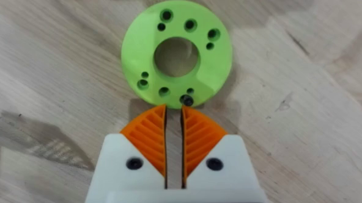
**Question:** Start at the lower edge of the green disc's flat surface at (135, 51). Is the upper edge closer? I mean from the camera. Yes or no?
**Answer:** Yes

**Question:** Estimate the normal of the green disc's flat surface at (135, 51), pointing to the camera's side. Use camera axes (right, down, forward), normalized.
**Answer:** x=0.04, y=0.38, z=-0.93

